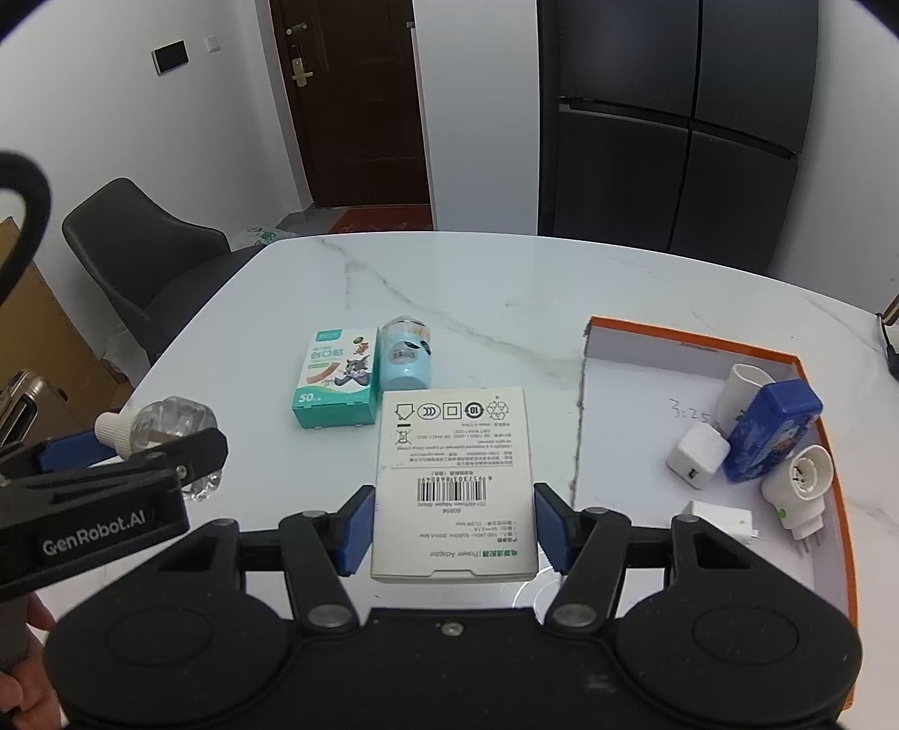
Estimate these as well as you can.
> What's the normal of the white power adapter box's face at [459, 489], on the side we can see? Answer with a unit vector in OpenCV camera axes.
x=-0.06, y=-0.58, z=-0.81
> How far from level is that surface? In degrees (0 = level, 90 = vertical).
9 deg.
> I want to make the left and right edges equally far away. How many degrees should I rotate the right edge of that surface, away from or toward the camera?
Turn it 2 deg away from the camera.
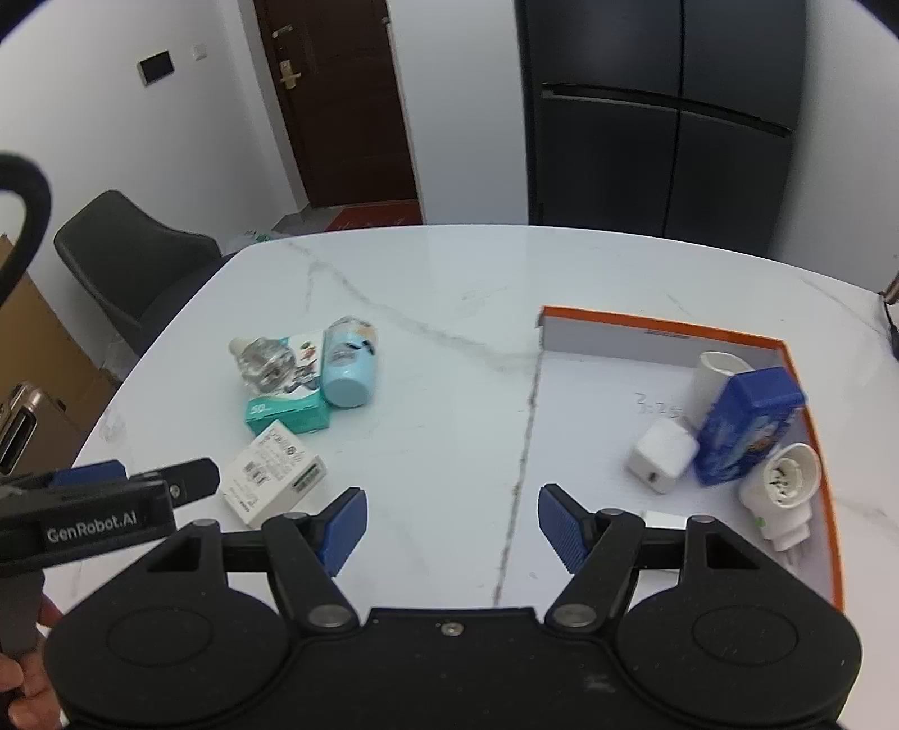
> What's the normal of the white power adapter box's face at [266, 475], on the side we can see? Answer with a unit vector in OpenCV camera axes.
x=-0.10, y=-0.68, z=-0.72
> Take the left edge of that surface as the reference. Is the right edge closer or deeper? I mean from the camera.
Closer.
